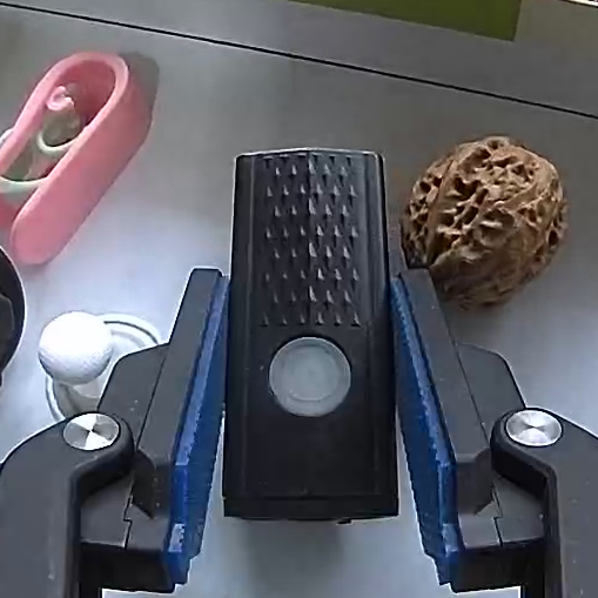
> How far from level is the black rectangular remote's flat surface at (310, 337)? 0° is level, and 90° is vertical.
3°
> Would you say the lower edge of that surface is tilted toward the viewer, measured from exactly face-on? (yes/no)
Yes
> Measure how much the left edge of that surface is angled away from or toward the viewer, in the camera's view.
3° away
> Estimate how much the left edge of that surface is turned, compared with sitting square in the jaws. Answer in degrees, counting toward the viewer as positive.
-4
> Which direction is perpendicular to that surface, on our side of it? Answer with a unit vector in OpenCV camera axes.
(-0.07, -0.32, -0.94)
